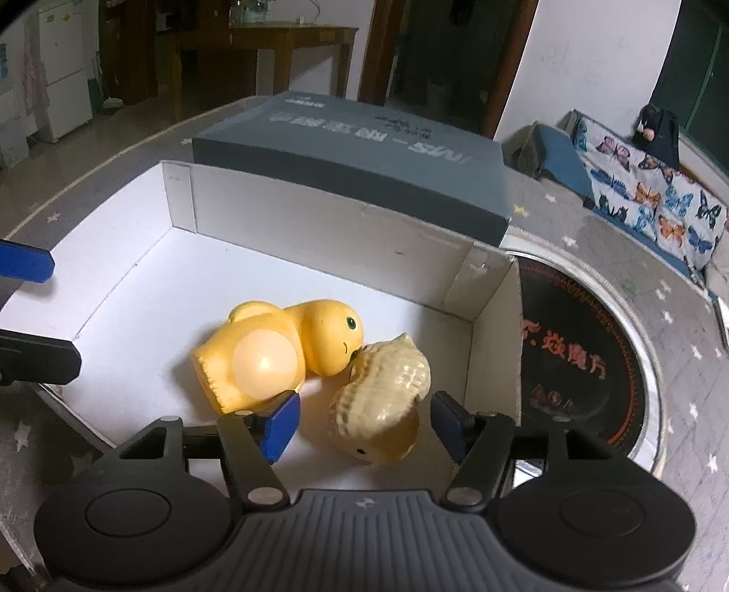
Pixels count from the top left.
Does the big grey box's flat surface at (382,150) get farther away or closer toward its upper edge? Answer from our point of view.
Farther away
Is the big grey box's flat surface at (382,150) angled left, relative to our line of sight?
No
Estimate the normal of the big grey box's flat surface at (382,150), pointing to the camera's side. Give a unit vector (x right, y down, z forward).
x=0.15, y=-0.67, z=-0.73
